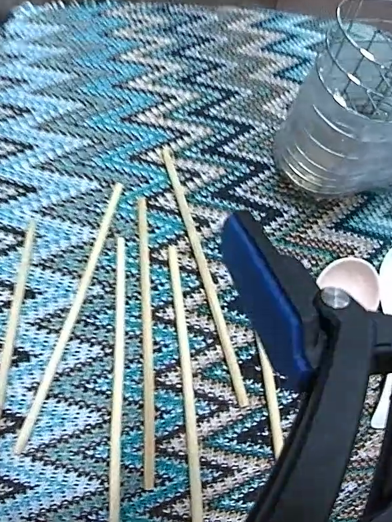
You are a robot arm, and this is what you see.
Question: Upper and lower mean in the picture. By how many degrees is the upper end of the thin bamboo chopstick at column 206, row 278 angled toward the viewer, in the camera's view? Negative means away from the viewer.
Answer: -18

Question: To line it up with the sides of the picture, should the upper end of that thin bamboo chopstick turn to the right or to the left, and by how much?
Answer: Turn it 17° right.

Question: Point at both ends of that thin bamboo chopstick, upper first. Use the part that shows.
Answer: column 163, row 147 and column 244, row 407

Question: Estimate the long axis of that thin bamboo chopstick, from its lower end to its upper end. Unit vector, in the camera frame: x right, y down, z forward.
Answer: [-0.29, -0.90, 0.32]

